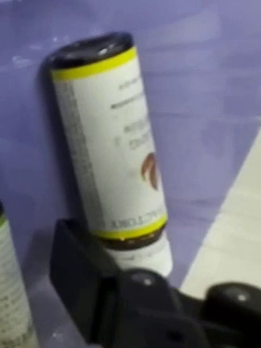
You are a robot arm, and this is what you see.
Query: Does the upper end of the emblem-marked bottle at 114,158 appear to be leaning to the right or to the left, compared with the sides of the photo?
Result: left
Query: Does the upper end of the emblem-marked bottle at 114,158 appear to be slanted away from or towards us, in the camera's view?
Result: towards
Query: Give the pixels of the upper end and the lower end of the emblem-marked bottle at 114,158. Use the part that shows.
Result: 89,38 and 140,279
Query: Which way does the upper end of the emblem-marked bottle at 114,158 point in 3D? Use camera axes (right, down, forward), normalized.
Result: x=-0.18, y=-0.93, z=-0.33
